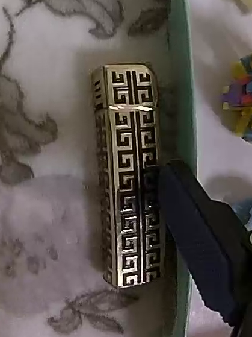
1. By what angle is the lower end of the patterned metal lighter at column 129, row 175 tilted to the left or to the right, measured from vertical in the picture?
Right by 3 degrees
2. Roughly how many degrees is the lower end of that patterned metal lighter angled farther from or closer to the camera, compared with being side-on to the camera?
Farther by 4 degrees
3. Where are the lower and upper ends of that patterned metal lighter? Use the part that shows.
column 131, row 286 and column 121, row 64
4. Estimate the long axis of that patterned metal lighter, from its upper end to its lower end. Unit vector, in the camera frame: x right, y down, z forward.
(0.06, 1.00, 0.05)
